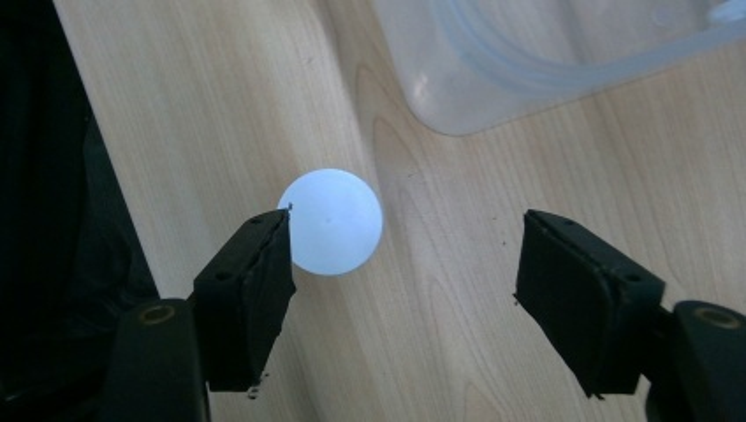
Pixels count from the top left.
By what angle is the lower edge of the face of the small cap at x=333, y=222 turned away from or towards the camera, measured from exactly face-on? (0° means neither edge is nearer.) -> Towards by 1 deg
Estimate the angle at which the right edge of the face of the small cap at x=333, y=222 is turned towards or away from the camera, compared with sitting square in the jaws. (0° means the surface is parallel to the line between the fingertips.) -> Towards by 1 deg
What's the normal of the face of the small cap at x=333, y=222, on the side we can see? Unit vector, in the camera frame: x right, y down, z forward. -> [0.00, -0.05, -1.00]
